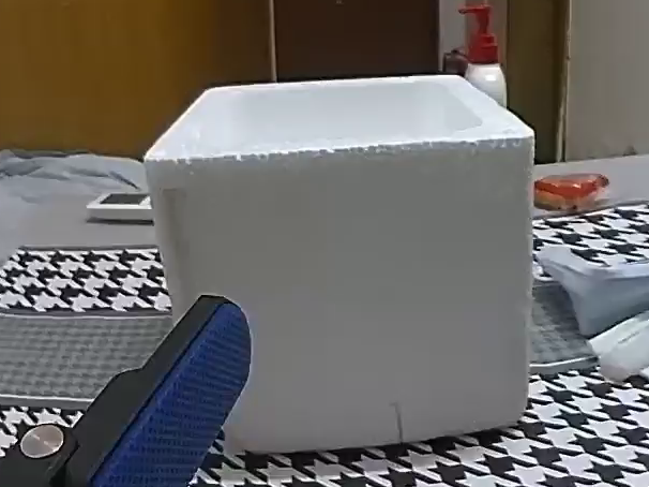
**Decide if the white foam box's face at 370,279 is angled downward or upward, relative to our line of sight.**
Downward.

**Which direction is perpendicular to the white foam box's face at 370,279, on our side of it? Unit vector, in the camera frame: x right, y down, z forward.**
x=0.01, y=0.40, z=-0.92

